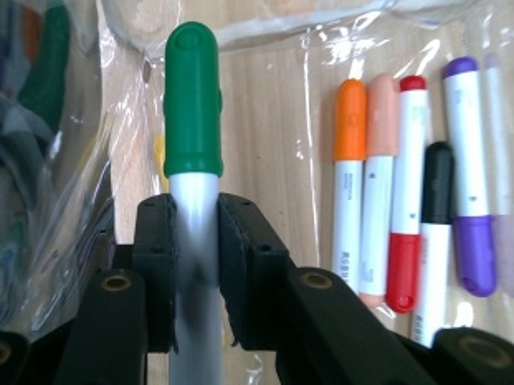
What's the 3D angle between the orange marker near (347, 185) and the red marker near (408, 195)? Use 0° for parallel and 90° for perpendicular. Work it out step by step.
Ends: upper (351, 79); lower (343, 288)
Axis, lower to upper (right, down, forward): (0.03, -1.00, -0.02)
Other ends: upper (416, 76); lower (400, 313)
Other axis, lower to upper: (0.05, -1.00, -0.01)
Result: 1 degree

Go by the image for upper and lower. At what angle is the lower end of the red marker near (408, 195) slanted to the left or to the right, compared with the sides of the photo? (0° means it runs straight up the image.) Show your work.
Ends: lower (400, 313); upper (416, 76)
Result: To the left by 4 degrees

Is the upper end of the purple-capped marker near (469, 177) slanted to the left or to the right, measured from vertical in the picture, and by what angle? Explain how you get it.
Ends: upper (459, 58); lower (480, 296)
Result: To the left by 5 degrees

